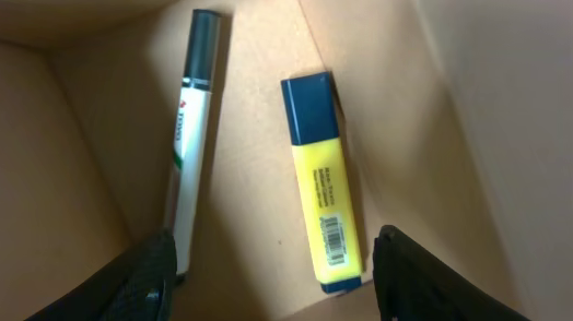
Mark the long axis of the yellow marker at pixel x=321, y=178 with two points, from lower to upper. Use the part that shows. x=342, y=291 and x=303, y=76
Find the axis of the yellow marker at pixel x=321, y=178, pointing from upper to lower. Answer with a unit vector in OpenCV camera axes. [0.18, 0.96, 0.20]
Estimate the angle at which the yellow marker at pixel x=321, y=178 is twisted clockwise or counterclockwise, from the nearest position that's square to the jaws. counterclockwise by 12°
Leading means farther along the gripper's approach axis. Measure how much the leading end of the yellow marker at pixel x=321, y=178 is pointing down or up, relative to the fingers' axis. up by 71°
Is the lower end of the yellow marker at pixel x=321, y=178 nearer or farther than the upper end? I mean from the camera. farther
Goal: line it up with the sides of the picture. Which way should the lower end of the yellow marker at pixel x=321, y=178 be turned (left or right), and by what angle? turn it left by 10°
